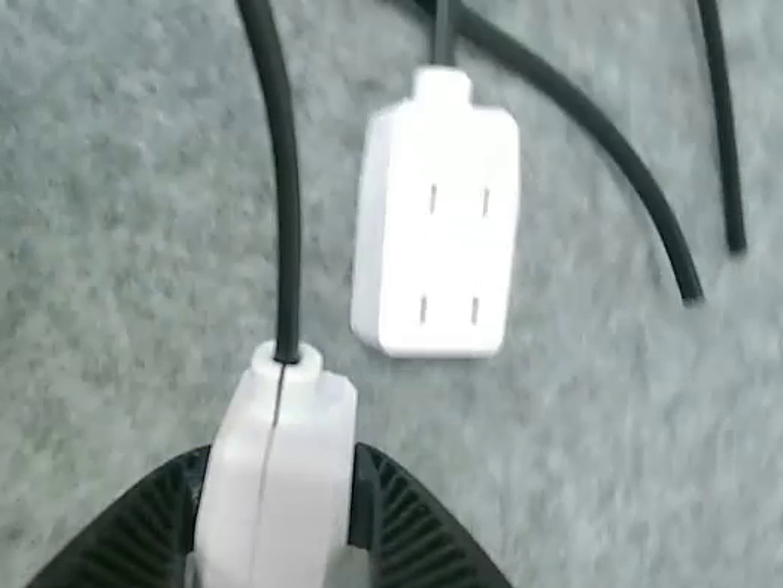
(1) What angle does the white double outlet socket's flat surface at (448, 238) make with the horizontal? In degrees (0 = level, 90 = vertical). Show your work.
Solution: Normal (right, down, forward): x=0.30, y=0.07, z=-0.95
Up: x=0.43, y=0.08, z=-0.90
Result: 8°
